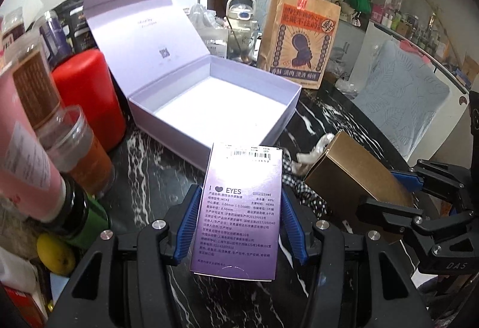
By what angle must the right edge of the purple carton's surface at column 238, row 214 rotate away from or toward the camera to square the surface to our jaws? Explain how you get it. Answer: Normal (right, down, forward): (0.05, -0.42, -0.91)
Line between the fingertips: (1.00, 0.00, 0.02)
Result: Turn it 2 degrees toward the camera
